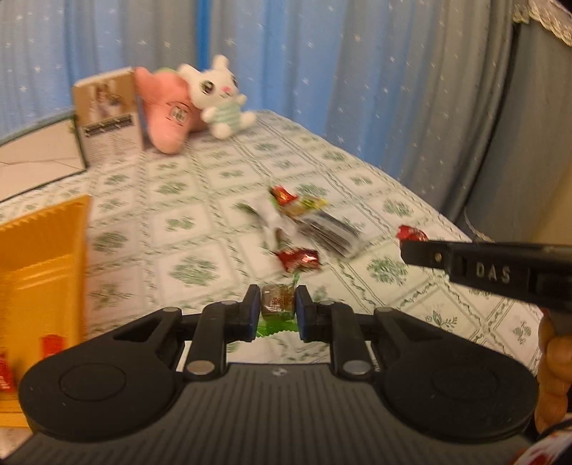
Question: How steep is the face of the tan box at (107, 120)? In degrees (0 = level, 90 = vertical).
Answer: 87 degrees

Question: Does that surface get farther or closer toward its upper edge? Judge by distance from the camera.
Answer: Closer

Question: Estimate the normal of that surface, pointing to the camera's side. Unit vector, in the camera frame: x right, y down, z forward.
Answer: x=0.46, y=0.58, z=-0.68

